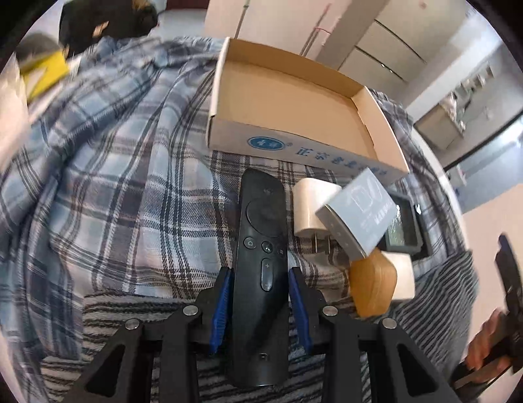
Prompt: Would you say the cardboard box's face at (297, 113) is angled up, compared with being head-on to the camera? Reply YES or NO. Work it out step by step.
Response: Normal (right, down, forward): [0.32, -0.37, -0.87]
Result: YES

